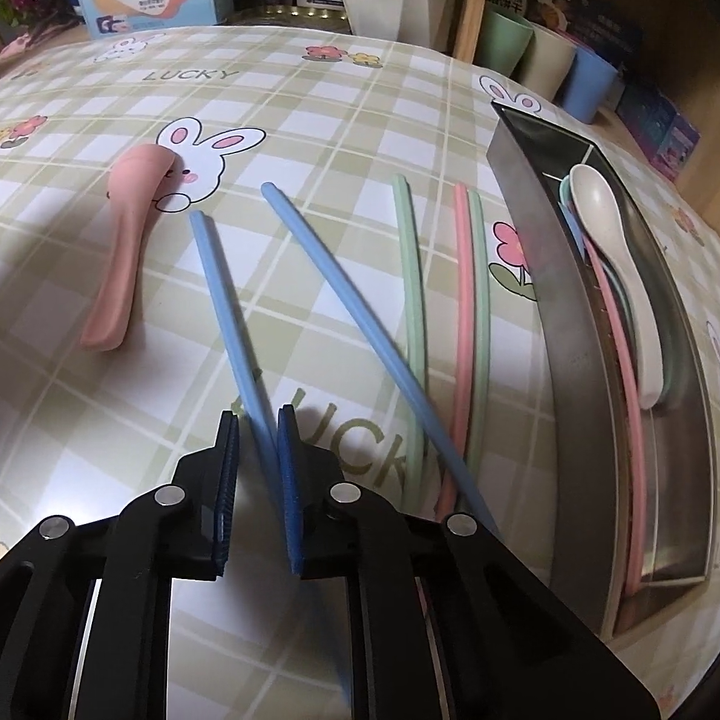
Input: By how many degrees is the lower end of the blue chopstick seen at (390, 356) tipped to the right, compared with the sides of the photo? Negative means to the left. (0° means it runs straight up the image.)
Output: 33
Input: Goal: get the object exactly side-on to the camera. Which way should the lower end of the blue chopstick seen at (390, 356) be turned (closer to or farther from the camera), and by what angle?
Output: Turn it farther from the camera by 19 degrees.
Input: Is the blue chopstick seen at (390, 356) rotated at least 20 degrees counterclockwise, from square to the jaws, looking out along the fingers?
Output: Yep.
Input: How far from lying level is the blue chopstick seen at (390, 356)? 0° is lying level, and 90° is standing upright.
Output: 0 degrees.
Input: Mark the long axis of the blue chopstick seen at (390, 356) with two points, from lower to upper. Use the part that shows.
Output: (494, 539) and (264, 183)
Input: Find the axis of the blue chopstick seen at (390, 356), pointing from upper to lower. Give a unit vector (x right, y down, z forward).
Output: [0.52, 0.81, -0.27]
